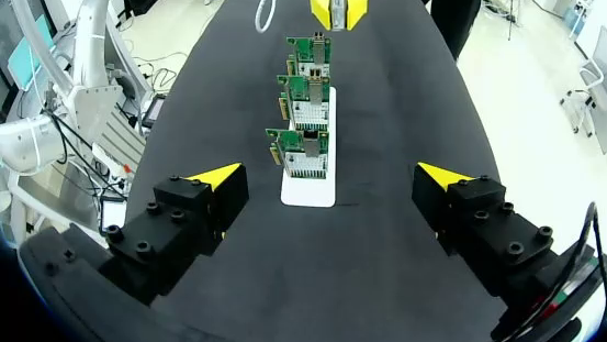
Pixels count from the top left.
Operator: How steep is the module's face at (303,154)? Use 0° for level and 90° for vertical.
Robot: 87°
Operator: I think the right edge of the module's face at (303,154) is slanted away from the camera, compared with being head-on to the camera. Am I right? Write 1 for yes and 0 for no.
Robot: 0
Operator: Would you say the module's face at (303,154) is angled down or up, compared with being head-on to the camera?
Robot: down
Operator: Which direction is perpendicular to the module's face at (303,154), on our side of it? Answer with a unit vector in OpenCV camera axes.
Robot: x=-0.11, y=0.92, z=-0.38
